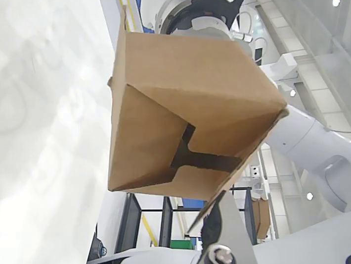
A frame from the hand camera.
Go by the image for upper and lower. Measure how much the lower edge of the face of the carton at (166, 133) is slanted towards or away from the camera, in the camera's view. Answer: 38 degrees away
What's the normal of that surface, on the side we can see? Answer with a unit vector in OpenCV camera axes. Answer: x=0.09, y=0.61, z=-0.79
